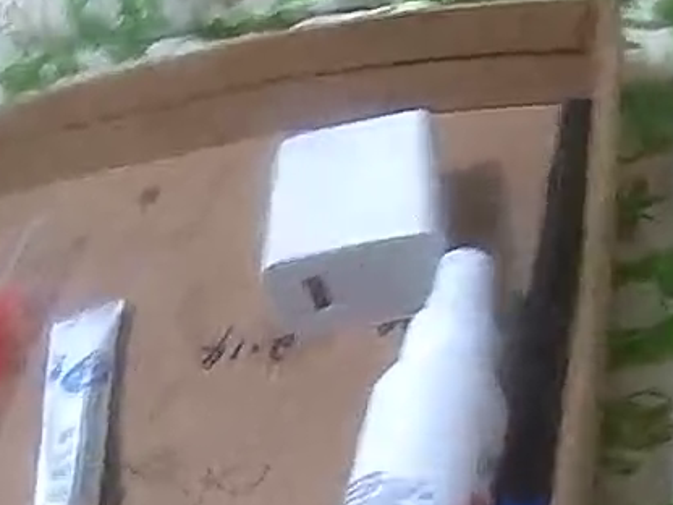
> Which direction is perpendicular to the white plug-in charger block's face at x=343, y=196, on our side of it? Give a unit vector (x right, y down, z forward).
(-0.35, -0.70, -0.62)
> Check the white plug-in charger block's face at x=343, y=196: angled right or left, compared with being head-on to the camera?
left
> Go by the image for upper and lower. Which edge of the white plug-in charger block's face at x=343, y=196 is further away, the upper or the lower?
the upper edge
